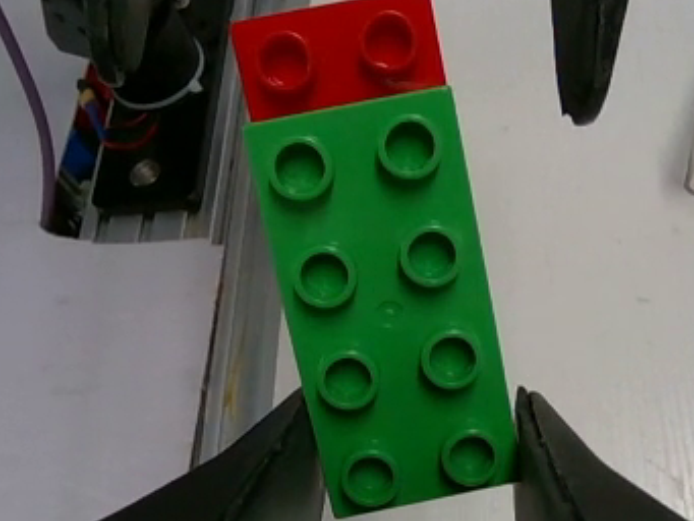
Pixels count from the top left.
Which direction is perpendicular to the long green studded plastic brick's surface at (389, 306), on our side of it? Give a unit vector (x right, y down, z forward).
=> [-0.04, 0.09, -0.99]
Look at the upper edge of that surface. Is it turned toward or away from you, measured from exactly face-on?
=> Toward
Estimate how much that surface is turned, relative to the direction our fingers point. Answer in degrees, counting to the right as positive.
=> 7
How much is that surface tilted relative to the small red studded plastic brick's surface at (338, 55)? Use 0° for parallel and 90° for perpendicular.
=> 8°
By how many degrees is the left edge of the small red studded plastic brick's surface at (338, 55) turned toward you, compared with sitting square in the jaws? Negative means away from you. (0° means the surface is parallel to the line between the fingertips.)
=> 3
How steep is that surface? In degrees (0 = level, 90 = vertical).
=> 30°
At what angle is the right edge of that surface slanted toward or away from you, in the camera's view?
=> Toward by 5°
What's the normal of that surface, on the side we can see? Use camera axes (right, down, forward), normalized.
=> [-0.08, -0.04, -1.00]
